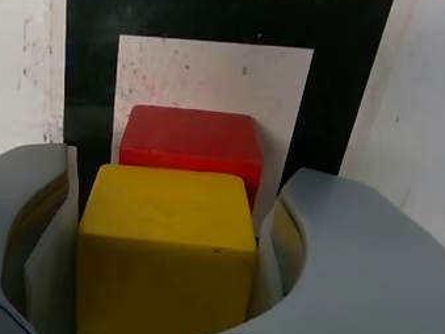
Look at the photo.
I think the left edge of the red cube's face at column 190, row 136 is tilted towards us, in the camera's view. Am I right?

yes

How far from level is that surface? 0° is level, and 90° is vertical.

89°

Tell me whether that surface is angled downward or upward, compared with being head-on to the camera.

up

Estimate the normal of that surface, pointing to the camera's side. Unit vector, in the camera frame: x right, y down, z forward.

[0.17, -0.90, -0.41]

